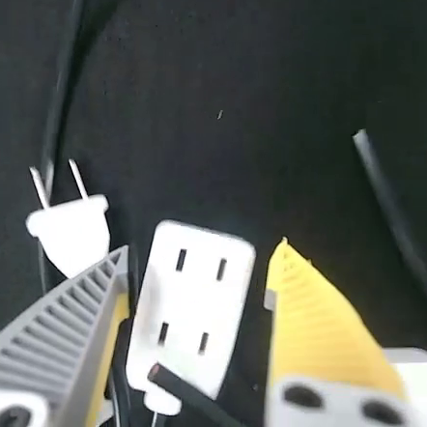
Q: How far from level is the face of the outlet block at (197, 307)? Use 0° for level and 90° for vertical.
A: 1 degree.
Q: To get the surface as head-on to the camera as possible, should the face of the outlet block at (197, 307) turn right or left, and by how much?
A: Turn it 8 degrees left.
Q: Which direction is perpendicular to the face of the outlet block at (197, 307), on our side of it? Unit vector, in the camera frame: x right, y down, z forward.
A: [0.17, 0.03, -0.98]
